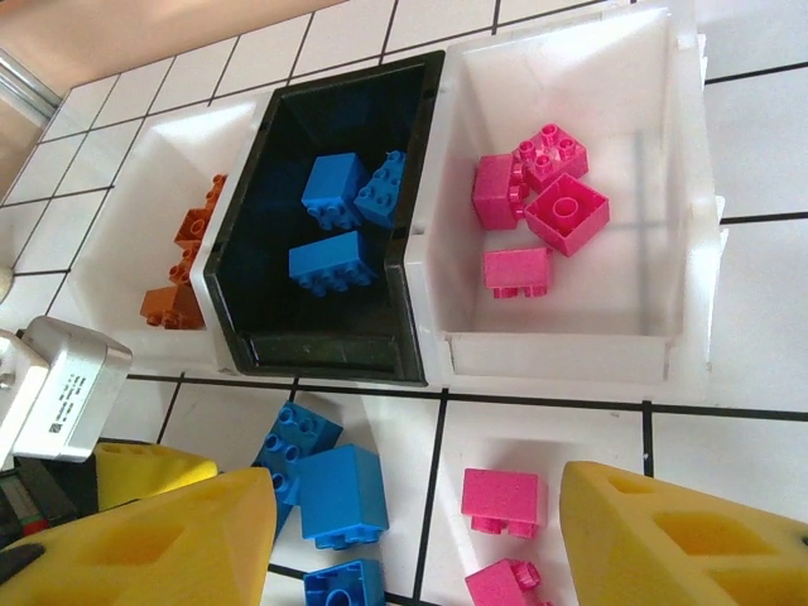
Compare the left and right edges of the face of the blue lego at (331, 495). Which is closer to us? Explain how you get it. Normal (right, down, forward): (-0.37, -0.45, -0.81)
Result: The right edge.
